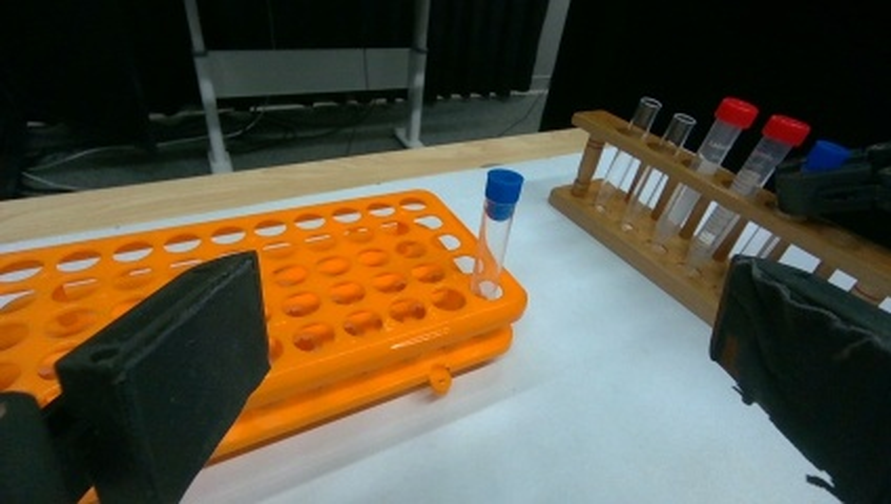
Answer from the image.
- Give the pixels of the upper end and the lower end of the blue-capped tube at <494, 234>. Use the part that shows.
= <506, 169> and <482, 297>
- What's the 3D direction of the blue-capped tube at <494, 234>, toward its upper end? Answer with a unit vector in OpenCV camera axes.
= x=0.09, y=-0.81, z=-0.58
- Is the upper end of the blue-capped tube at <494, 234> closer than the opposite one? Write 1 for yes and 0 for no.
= 1
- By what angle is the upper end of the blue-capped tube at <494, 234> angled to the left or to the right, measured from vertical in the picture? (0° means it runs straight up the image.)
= To the right by 10 degrees.
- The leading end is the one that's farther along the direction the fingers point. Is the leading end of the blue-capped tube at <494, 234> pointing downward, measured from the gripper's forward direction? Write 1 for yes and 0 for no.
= 1
